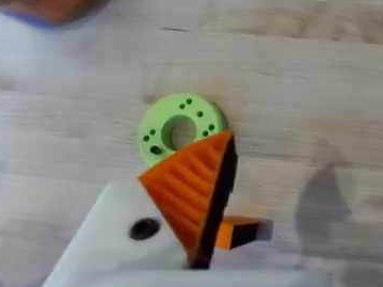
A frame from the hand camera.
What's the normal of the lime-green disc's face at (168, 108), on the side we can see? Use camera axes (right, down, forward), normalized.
[-0.41, -0.19, -0.89]

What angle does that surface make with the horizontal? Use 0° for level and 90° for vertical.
2 deg

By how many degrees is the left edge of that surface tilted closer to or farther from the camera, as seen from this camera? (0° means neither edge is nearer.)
28 deg farther from the camera

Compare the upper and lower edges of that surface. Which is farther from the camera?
the upper edge

